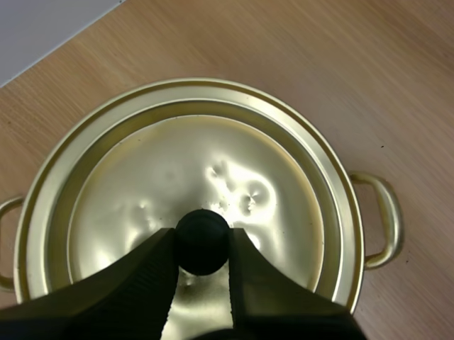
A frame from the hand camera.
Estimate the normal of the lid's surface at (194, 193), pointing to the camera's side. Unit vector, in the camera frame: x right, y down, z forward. (0.08, -0.08, -0.99)
